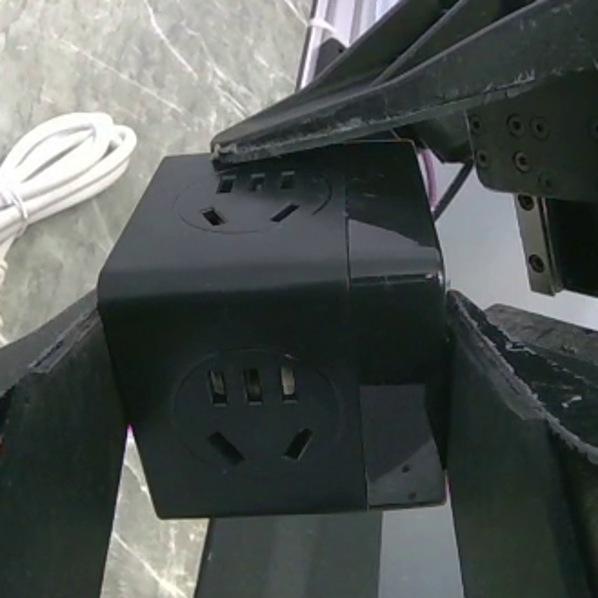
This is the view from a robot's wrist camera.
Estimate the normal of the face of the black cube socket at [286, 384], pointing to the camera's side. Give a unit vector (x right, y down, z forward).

x=-0.05, y=0.48, z=-0.87

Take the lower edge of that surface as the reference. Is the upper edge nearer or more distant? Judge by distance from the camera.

nearer

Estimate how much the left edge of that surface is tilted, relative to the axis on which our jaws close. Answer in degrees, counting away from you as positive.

1

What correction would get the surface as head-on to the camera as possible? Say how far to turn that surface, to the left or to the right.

turn it 5° right

